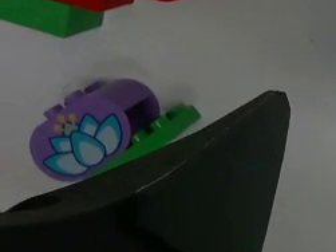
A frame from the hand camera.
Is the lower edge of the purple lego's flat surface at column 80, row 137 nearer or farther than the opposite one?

farther

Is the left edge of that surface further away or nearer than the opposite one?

further away

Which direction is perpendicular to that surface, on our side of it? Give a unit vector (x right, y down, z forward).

[-0.45, 0.36, -0.82]

